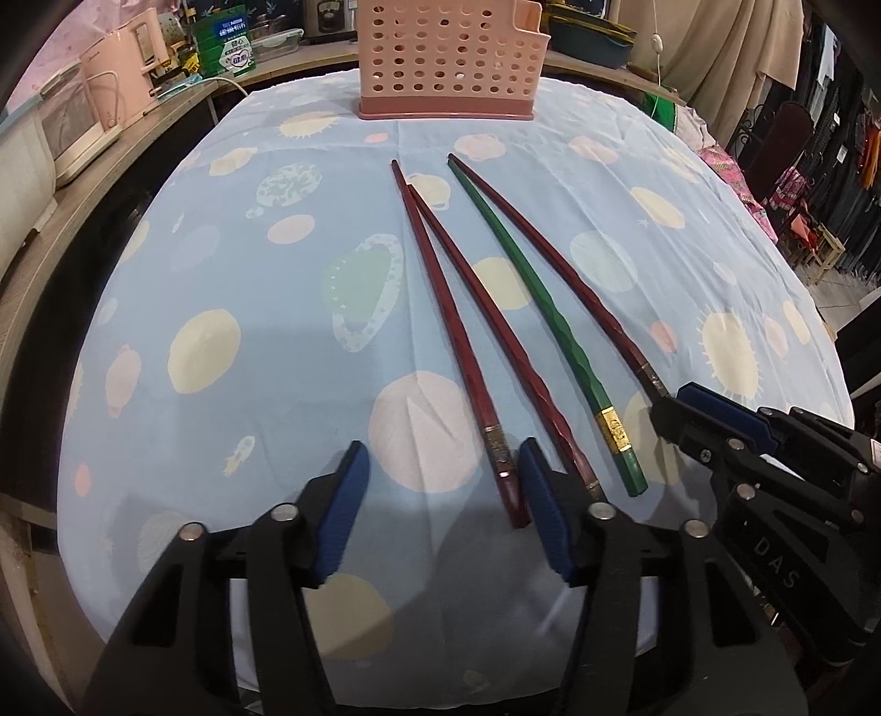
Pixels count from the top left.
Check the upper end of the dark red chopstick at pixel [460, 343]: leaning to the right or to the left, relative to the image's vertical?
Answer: To the left
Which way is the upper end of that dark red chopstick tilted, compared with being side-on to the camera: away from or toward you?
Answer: Away from me
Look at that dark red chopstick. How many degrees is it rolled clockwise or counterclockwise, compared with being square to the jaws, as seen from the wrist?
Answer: 21° counterclockwise
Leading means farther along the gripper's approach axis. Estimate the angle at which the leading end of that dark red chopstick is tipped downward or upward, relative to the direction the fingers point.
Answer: 47° upward
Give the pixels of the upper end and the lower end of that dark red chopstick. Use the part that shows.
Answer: [393, 160] and [523, 527]
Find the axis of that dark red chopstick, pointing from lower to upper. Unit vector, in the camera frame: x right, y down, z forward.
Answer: (-0.27, -0.86, 0.44)
